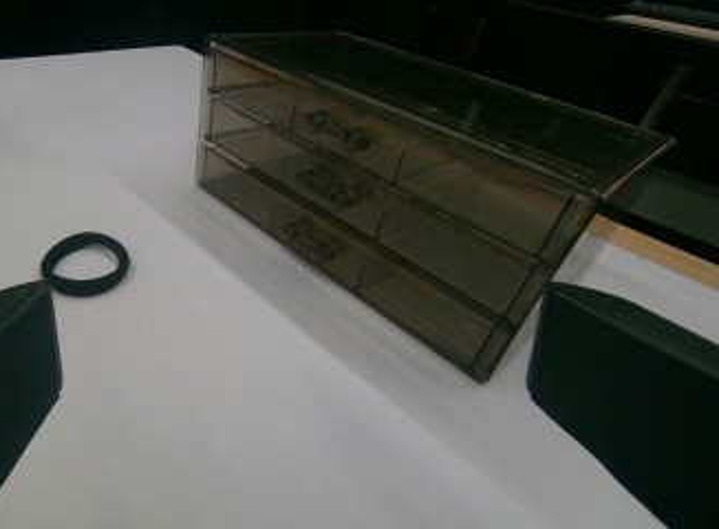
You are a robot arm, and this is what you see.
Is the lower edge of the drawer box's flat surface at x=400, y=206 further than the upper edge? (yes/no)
Yes.
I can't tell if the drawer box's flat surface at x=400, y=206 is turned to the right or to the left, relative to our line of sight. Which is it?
To the left.
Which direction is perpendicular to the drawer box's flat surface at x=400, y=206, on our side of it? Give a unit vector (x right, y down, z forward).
[-0.58, 0.29, -0.76]
